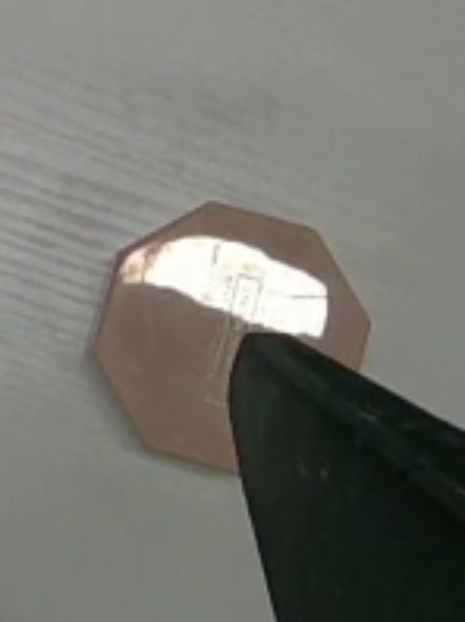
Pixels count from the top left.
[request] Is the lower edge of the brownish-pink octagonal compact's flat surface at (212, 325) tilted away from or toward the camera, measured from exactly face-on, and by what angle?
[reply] Toward by 2°
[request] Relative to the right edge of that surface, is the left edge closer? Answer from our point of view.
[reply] Yes
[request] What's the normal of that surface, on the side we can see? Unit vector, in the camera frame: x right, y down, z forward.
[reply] (0.16, -0.05, -0.99)
